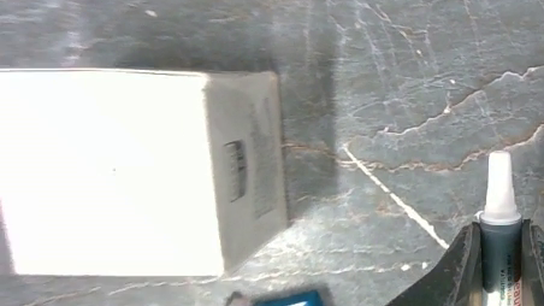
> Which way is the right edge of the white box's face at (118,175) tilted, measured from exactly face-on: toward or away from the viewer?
toward the viewer
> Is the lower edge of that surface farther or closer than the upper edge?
farther
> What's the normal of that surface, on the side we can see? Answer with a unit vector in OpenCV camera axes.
x=-0.38, y=0.16, z=-0.91
